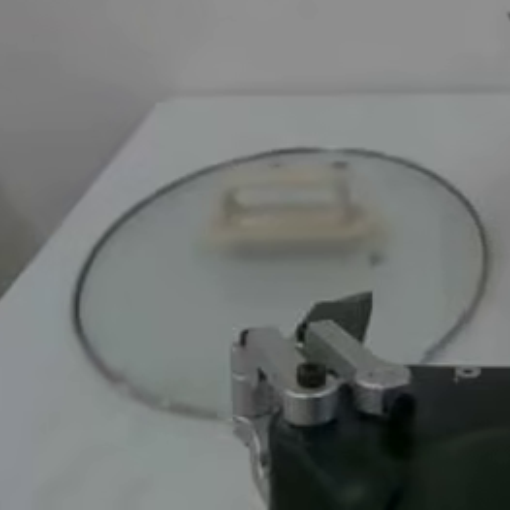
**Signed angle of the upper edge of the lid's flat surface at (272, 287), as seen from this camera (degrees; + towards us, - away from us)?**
-49

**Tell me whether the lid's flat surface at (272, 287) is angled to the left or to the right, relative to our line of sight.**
To the left.

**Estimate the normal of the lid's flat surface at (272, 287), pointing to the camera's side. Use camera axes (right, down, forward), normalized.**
(-0.17, -0.77, -0.61)

